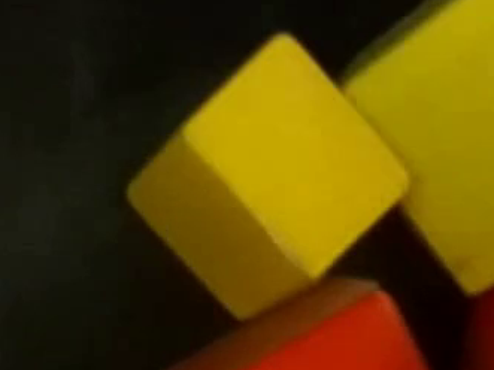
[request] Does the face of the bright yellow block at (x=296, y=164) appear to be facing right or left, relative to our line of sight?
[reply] right
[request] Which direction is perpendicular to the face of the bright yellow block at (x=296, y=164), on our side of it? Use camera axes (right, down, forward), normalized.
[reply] x=0.25, y=-0.09, z=-0.96
